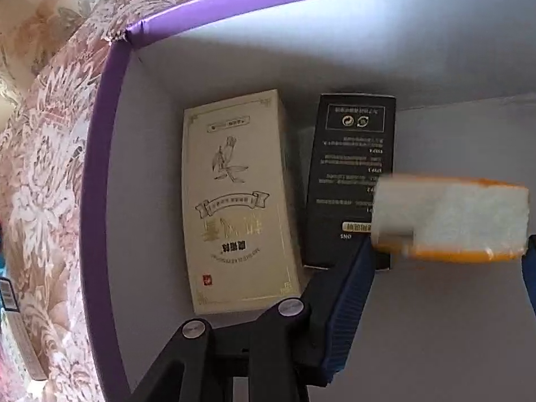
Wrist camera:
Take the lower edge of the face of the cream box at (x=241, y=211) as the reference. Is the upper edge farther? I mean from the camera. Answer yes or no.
yes
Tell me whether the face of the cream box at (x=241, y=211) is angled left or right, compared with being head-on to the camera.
left
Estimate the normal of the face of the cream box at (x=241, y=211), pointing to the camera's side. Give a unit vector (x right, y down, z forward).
[-0.28, -0.21, -0.94]
